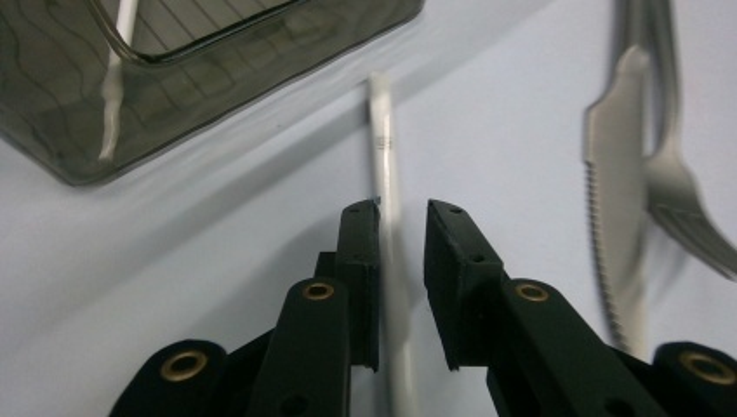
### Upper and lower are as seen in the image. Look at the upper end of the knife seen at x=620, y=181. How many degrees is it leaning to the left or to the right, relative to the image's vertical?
2 degrees to the right

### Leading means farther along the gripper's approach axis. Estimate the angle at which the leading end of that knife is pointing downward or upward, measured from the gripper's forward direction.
48 degrees upward

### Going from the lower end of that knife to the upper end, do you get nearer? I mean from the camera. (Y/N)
N

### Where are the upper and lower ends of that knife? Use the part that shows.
x=626, y=1 and x=613, y=351

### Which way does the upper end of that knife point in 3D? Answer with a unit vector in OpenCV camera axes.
x=0.30, y=-0.87, z=0.40

